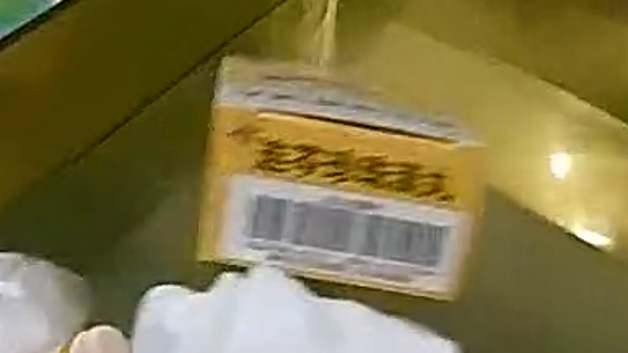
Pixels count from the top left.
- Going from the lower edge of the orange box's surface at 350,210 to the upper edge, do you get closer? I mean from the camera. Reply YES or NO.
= YES
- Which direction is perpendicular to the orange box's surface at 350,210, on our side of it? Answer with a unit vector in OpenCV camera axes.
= x=0.10, y=0.21, z=-0.97
